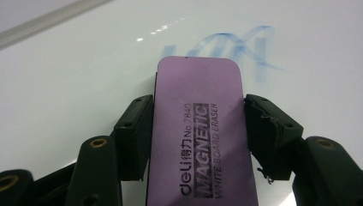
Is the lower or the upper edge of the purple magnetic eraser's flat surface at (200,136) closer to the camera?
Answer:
lower
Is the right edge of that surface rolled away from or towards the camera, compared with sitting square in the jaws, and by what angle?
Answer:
3° away
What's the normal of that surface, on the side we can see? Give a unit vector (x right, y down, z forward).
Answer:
(0.05, -0.44, -0.90)
